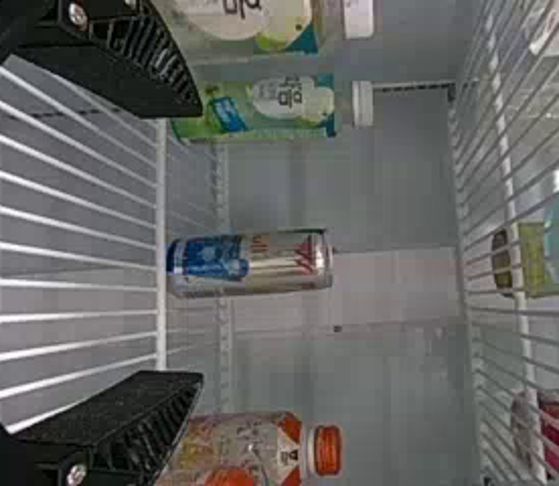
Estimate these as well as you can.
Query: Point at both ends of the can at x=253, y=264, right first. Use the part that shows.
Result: x=331, y=255 and x=167, y=273
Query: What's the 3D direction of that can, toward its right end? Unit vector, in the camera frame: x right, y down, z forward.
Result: (0.98, -0.10, -0.18)
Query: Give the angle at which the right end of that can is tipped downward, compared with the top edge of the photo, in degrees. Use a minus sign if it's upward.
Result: -6
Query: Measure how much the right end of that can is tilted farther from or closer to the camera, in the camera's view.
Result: 14° closer to the camera
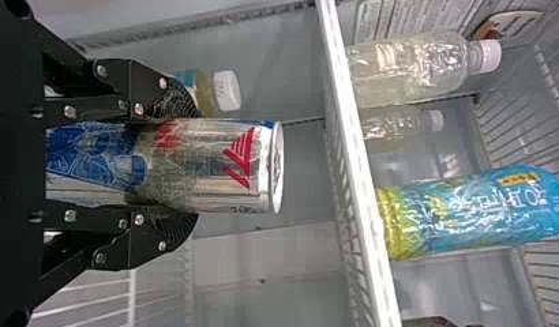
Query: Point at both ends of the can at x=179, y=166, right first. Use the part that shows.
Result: x=283, y=169 and x=46, y=162
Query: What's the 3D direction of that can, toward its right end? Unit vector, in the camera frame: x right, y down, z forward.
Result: (0.99, 0.03, -0.11)
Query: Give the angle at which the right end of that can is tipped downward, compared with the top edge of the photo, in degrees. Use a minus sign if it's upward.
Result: 2
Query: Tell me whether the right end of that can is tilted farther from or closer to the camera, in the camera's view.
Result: closer to the camera
